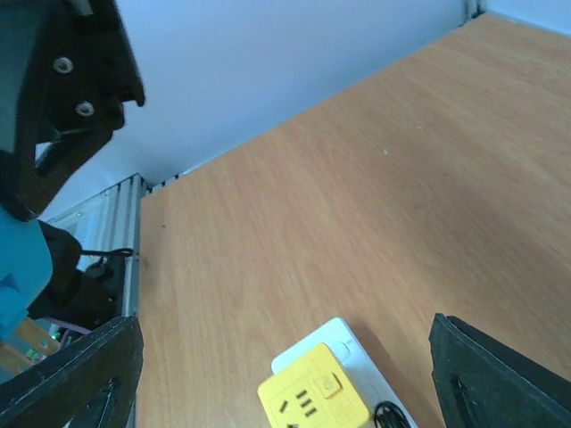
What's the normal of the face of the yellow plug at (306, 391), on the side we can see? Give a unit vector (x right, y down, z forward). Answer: x=-0.39, y=-0.64, z=-0.67
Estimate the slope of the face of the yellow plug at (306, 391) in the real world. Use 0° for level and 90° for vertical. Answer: 1 degree
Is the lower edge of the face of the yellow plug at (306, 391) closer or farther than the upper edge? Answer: closer
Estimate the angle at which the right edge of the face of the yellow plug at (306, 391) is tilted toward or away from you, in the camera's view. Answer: 21 degrees toward
